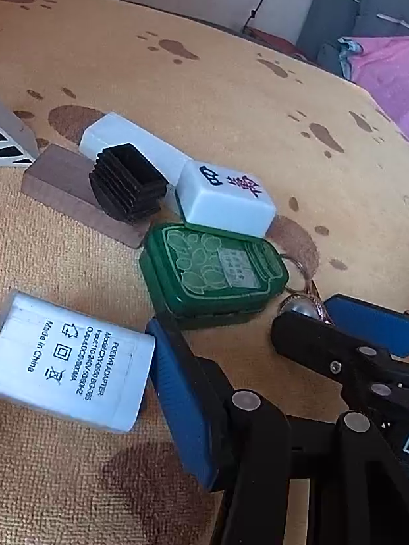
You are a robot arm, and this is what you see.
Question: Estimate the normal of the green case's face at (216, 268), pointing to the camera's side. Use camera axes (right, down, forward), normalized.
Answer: (0.45, -0.59, -0.67)

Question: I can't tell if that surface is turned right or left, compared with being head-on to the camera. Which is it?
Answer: Right

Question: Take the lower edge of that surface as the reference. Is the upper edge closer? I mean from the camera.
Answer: No

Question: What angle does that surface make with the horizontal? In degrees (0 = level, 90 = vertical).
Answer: 2°

